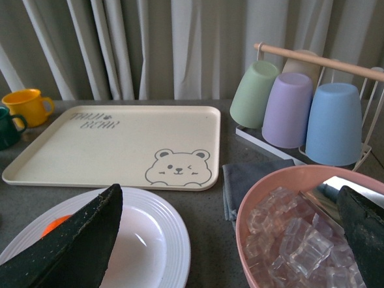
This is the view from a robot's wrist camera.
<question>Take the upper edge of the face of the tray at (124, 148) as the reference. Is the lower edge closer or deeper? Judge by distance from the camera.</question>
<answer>closer</answer>
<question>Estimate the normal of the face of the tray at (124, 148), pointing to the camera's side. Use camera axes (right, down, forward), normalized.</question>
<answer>[-0.07, -0.81, -0.58]</answer>
